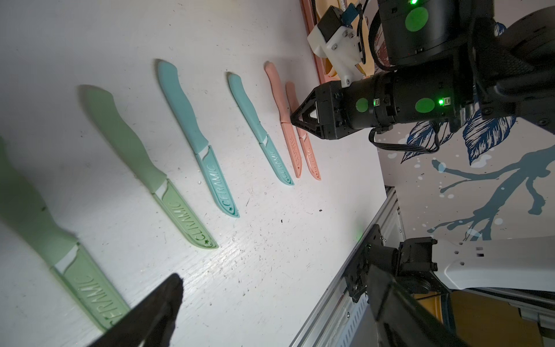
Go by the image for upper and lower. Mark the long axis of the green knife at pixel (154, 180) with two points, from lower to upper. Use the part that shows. (211, 252) and (79, 86)
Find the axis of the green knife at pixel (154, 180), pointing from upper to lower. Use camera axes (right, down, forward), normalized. [0.48, 0.81, 0.33]
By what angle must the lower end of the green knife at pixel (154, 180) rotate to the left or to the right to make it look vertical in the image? Turn it left by 38°
